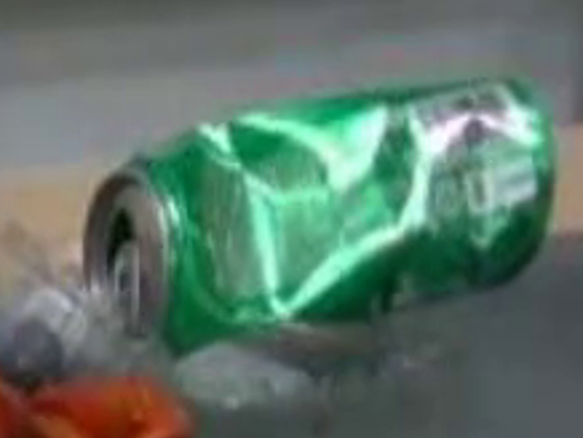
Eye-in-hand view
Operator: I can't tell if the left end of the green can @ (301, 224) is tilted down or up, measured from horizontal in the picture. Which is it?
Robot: down
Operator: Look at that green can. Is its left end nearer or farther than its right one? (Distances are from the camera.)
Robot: nearer
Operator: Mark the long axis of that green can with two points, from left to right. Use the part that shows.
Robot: (86, 270) and (555, 169)
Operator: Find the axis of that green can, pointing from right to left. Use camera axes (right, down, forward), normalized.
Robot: (-0.82, 0.09, -0.56)
